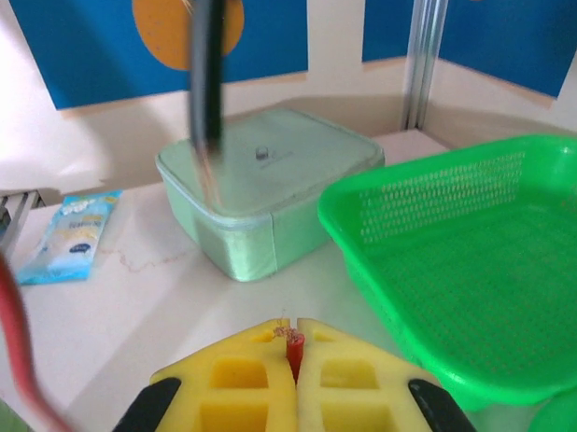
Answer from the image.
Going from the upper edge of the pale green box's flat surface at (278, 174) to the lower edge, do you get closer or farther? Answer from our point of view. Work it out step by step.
Normal (right, down, forward): x=-0.06, y=-0.79, z=-0.61
Result: Closer
